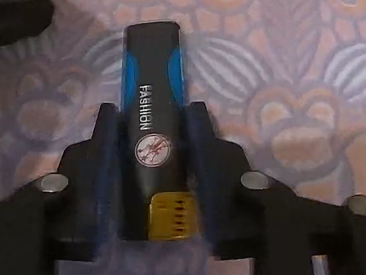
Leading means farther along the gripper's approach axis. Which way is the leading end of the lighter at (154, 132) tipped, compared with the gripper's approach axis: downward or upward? Up.
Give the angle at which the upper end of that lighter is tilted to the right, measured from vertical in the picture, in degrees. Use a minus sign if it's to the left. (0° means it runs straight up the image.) -3
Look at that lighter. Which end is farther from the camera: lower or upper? Upper.
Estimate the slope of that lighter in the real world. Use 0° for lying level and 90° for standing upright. 1 deg.
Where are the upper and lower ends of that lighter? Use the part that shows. (148, 21) and (159, 241)
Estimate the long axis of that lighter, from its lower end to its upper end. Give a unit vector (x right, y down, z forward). (-0.08, -0.96, 0.26)
